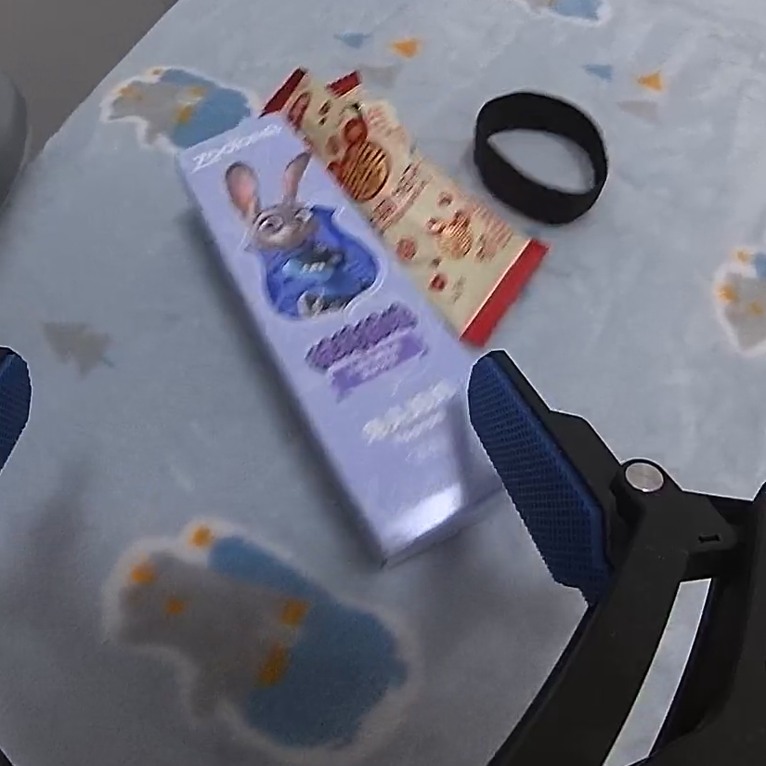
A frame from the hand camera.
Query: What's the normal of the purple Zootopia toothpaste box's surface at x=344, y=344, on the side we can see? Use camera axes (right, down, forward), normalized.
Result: x=0.04, y=-0.39, z=-0.92
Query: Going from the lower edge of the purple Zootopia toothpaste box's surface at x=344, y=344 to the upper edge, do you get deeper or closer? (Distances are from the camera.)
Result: Deeper.
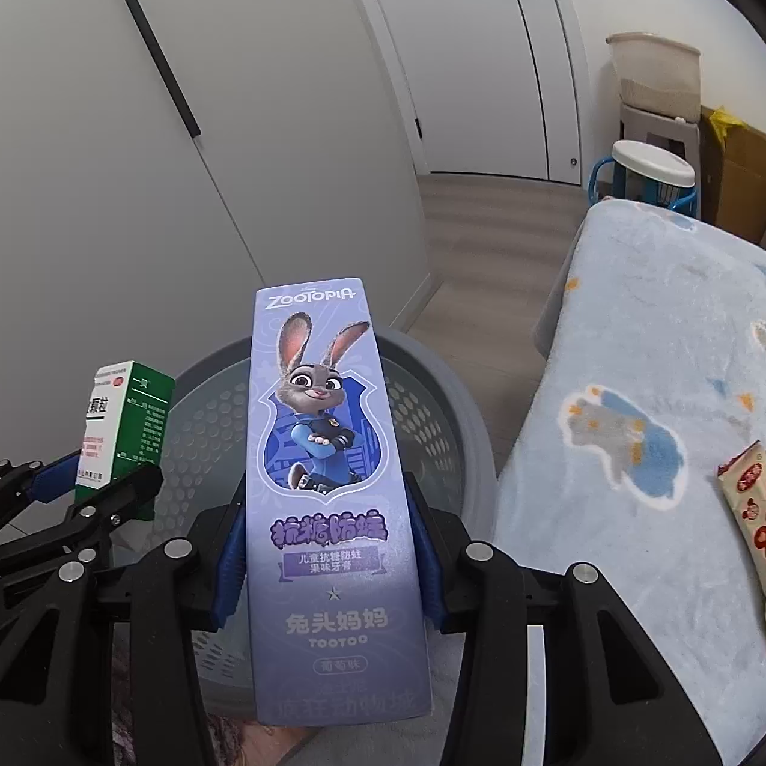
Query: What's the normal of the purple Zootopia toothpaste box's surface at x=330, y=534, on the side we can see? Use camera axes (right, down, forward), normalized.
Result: x=0.06, y=-0.58, z=-0.82
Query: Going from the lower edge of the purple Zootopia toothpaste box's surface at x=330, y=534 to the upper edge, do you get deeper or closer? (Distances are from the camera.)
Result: Deeper.
